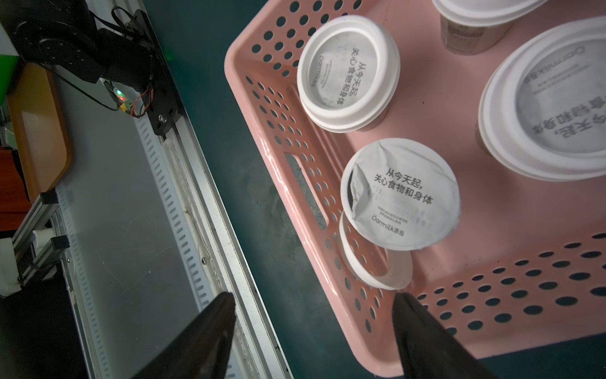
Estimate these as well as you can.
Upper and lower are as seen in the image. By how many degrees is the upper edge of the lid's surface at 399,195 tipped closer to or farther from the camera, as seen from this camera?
closer by 2 deg
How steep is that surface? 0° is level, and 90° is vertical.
4 deg
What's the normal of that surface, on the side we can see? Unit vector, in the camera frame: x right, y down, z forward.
[-0.37, 0.02, -0.93]
